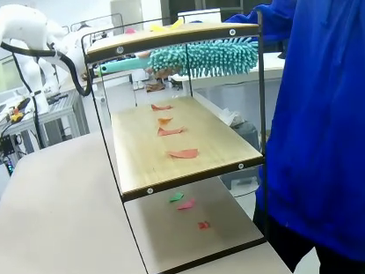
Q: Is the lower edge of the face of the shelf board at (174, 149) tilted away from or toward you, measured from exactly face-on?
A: toward
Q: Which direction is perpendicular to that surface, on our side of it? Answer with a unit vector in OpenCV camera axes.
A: [-0.14, -0.92, -0.37]
